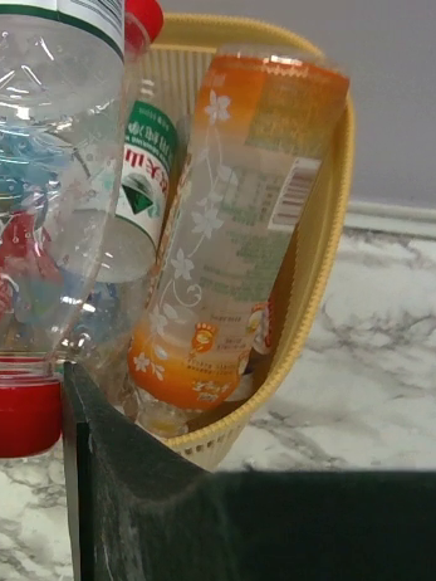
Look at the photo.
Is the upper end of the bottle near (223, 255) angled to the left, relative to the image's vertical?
no
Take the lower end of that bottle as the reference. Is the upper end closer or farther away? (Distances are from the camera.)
closer
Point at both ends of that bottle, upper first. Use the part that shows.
(289, 50) and (164, 436)
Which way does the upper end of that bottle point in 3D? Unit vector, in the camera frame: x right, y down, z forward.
x=0.29, y=-0.93, z=-0.24
